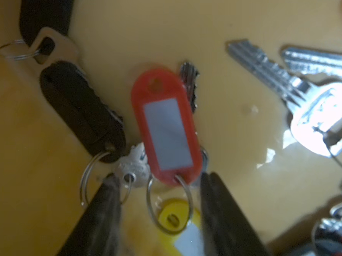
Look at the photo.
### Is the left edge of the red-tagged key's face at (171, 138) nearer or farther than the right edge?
Farther

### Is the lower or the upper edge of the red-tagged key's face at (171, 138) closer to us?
Upper

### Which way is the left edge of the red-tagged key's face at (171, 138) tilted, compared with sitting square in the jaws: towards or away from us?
Away

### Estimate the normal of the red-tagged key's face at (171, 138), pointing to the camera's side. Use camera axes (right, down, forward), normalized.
[-0.14, 0.47, -0.87]

